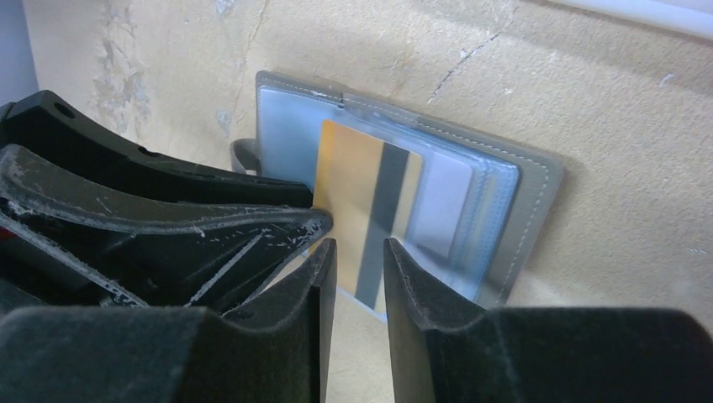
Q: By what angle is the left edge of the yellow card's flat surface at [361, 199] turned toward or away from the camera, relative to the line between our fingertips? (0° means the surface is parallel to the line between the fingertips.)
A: 32 degrees away from the camera.
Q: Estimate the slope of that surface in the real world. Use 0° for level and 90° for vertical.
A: 3 degrees.
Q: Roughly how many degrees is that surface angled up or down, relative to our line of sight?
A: 20 degrees down.
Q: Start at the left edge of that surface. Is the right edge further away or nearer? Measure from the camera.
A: Nearer.
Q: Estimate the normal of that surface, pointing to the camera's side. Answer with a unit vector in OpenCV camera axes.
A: x=-0.55, y=0.29, z=-0.78
